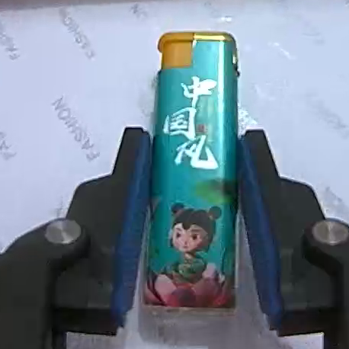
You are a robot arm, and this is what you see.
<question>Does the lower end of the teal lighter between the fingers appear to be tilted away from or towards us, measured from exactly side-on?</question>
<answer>Towards.</answer>
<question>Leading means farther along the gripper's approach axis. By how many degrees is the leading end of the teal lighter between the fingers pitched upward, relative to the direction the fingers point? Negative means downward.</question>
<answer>44</answer>
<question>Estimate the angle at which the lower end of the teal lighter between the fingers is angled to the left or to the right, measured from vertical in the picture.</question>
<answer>2 degrees left.</answer>
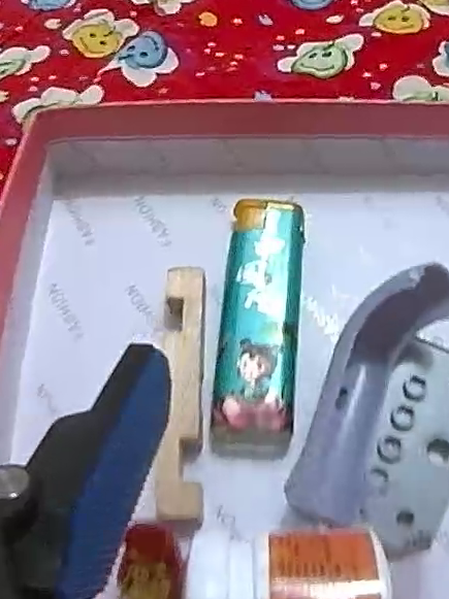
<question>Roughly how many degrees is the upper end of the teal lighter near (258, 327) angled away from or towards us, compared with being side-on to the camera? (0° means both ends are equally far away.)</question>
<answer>26 degrees away.</answer>
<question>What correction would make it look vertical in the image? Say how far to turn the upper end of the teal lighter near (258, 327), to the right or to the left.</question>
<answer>Turn it 5 degrees left.</answer>
